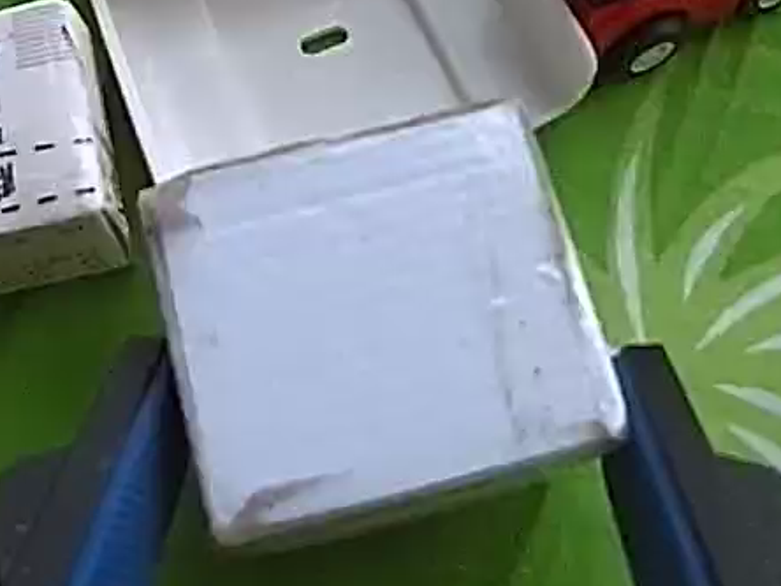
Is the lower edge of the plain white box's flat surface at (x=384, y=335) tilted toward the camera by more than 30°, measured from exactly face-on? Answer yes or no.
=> No.
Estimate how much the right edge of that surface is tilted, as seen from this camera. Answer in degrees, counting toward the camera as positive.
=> -1
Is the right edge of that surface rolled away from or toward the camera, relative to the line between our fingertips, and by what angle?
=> 1° away.
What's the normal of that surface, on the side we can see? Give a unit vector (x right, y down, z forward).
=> [0.02, -0.26, -0.96]
